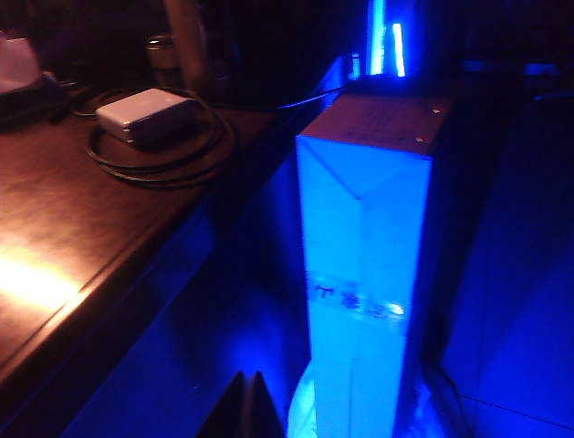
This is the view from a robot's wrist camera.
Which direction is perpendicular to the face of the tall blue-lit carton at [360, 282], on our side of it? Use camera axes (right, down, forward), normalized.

x=-0.45, y=0.54, z=-0.71

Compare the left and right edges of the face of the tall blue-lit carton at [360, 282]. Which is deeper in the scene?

Left.

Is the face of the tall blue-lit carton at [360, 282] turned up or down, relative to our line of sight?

Down.

